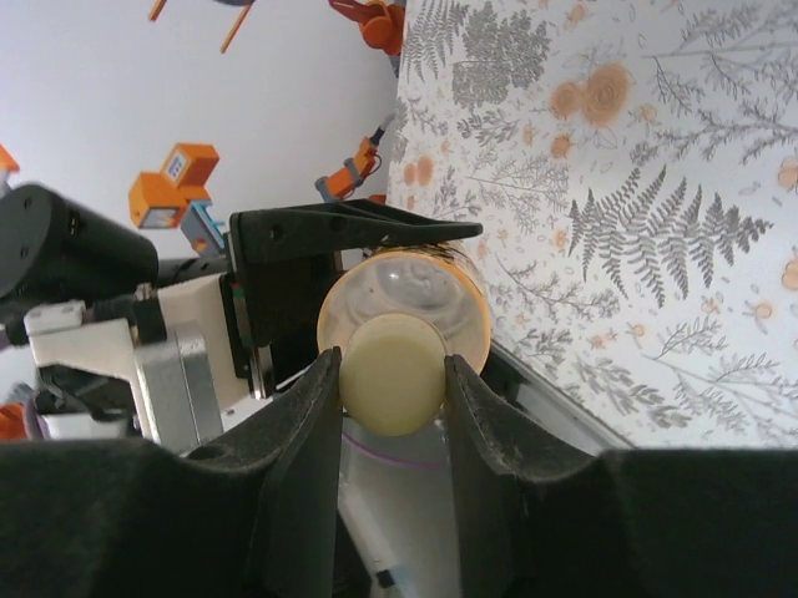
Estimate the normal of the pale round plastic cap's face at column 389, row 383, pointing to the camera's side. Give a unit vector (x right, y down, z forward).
[0.05, 0.19, -0.98]
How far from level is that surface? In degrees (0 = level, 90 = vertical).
65°
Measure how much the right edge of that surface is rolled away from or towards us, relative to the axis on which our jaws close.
3° away
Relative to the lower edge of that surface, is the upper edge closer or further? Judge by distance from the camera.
closer
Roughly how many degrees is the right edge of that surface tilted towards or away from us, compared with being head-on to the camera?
2° away
